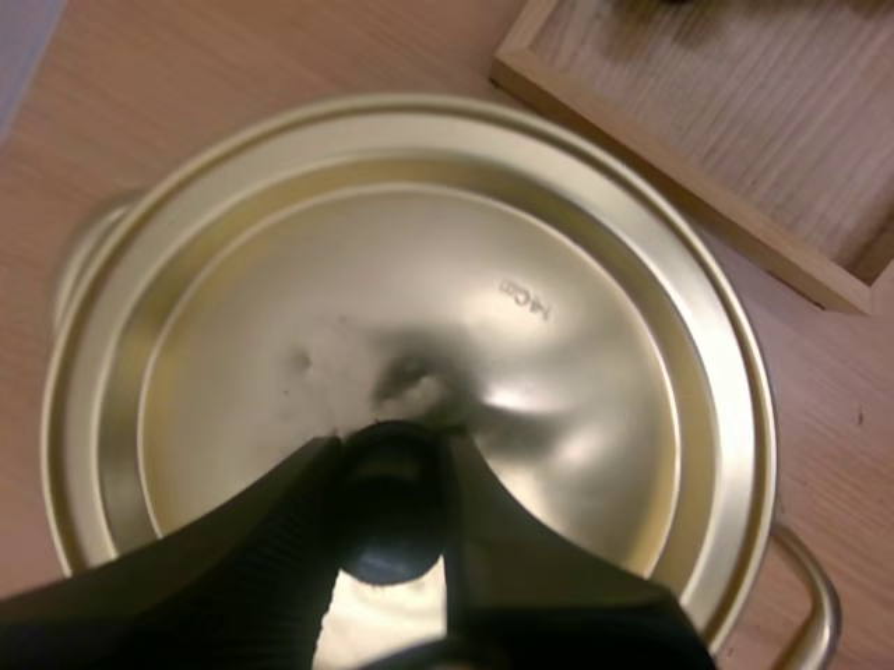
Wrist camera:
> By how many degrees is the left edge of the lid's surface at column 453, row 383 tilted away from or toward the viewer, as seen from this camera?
1° away
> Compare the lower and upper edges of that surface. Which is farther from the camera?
Lower
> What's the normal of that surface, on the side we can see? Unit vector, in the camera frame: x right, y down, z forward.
x=-0.03, y=0.12, z=-0.99
